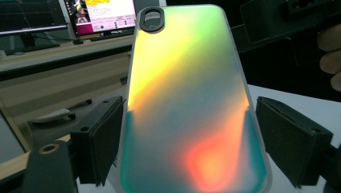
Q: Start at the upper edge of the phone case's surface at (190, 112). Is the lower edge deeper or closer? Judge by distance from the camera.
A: closer
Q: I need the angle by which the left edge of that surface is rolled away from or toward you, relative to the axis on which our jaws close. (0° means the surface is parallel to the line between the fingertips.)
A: 2° away from me
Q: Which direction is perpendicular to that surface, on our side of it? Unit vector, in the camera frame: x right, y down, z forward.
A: (-0.03, -0.43, -0.90)
